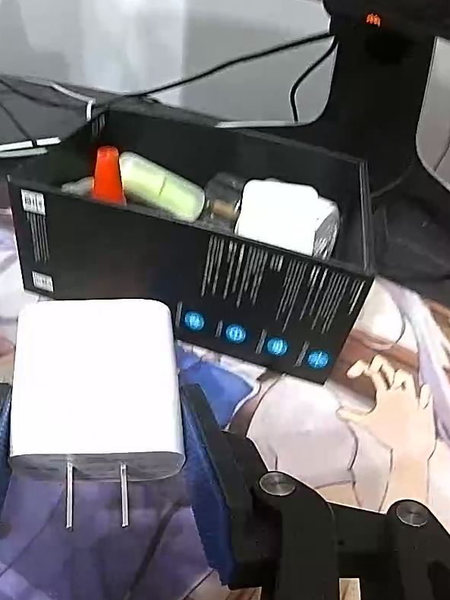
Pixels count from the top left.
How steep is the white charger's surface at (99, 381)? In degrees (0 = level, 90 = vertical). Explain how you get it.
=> Normal (right, down, forward): (0.15, -0.61, -0.78)
Up: (0.17, -0.73, -0.66)
Result: 10°.
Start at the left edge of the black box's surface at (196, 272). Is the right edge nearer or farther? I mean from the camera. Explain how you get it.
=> Normal (right, down, forward): (-0.23, 0.62, -0.75)
Result: Nearer.
